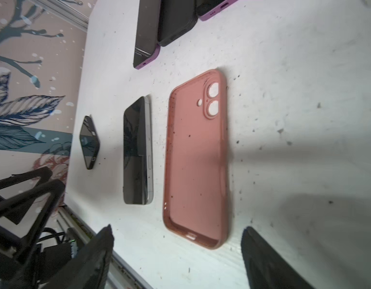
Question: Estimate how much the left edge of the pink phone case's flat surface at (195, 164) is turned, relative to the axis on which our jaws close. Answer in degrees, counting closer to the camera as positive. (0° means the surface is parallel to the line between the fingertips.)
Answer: -46

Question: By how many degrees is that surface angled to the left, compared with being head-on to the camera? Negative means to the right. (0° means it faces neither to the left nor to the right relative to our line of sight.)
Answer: 39

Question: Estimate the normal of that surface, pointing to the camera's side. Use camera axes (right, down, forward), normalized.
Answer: [-0.68, -0.13, -0.72]

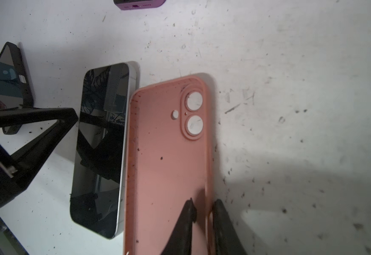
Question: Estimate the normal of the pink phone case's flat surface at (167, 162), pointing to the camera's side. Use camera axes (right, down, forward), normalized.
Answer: [-0.48, -0.08, -0.87]

